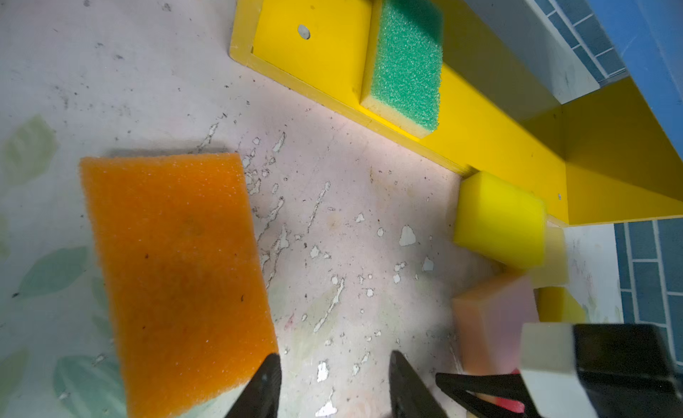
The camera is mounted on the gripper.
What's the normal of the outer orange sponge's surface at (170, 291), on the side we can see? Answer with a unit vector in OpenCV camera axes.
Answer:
(0.54, -0.17, -0.83)
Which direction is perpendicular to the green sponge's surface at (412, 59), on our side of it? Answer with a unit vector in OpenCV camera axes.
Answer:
(0.49, -0.14, -0.86)
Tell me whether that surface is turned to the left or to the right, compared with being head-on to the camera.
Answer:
Right
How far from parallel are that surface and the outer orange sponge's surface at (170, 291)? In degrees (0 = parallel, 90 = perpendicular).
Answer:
4°
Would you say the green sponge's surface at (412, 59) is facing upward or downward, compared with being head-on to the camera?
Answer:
Up
